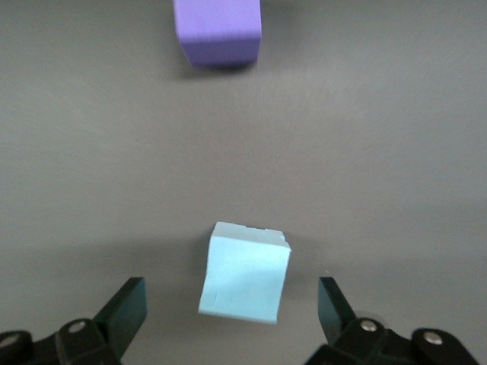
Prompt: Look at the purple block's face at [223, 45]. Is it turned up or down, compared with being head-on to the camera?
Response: Down

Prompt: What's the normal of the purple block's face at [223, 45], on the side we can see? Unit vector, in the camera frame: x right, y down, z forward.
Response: (0.10, 1.00, 0.02)

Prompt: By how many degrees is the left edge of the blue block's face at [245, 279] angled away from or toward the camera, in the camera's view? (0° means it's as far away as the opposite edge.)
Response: Toward the camera by 2 deg

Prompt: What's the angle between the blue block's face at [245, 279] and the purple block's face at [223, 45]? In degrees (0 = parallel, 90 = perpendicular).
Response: 90 deg

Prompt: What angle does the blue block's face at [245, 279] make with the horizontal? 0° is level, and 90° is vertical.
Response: 3 deg

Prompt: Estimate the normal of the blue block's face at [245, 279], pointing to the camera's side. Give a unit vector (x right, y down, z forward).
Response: (0.03, 0.02, -1.00)

